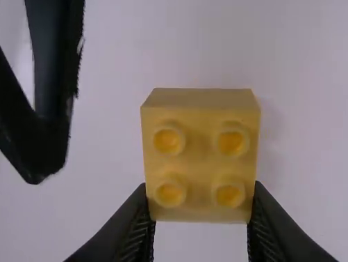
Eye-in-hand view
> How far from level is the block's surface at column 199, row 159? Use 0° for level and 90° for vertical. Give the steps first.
Normal (right, down, forward): (-0.13, 0.35, -0.93)
Up: (-0.15, 0.01, -0.99)
Result: 20 degrees
